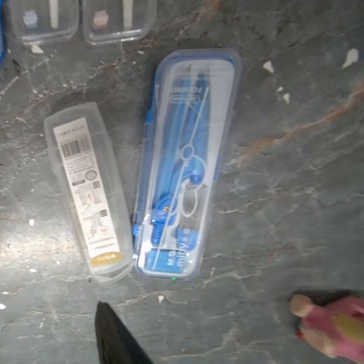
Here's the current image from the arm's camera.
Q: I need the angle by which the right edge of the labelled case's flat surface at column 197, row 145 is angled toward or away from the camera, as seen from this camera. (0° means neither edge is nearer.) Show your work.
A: Normal (right, down, forward): (0.36, 0.20, -0.91)
Result: away by 24°
